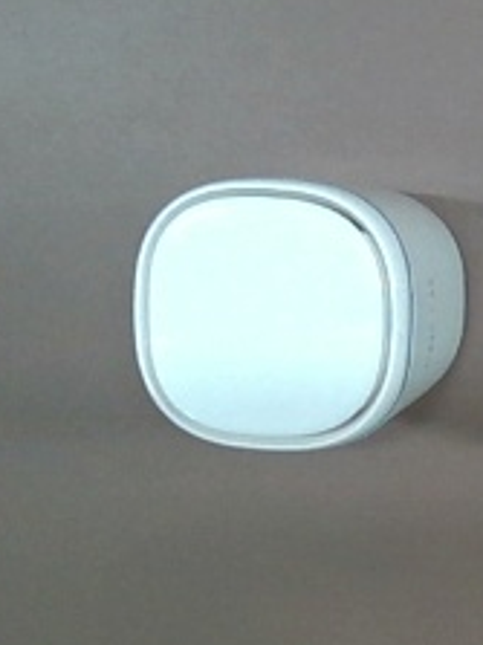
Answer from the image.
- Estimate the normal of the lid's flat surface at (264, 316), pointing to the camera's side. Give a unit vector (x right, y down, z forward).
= (-0.43, 0.10, -0.90)
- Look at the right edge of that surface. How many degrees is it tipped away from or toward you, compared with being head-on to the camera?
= toward by 24 deg
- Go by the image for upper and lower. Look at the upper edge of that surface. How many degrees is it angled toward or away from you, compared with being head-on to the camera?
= toward by 6 deg
